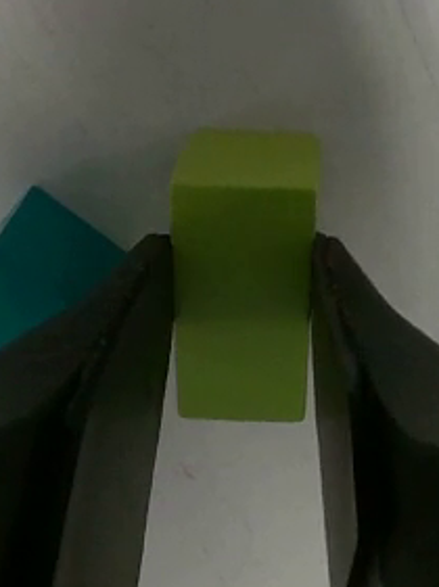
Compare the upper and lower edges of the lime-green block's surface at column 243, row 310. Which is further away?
The lower edge
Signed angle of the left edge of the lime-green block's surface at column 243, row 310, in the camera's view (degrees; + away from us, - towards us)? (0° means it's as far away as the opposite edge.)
2
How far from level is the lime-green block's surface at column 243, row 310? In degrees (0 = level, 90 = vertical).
2 degrees
